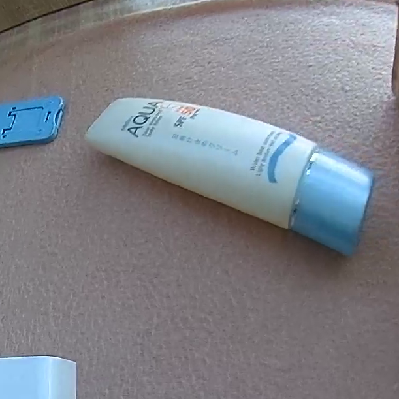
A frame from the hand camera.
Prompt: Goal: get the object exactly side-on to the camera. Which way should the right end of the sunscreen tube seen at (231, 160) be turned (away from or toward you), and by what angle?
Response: Turn it away from me by 25°.

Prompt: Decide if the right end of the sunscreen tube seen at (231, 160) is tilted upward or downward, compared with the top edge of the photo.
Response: Down.

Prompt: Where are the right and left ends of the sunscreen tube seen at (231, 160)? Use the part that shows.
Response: (365, 221) and (89, 117)

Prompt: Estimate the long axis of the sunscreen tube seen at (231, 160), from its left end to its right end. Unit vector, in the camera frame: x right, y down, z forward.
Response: x=0.85, y=0.33, z=-0.41

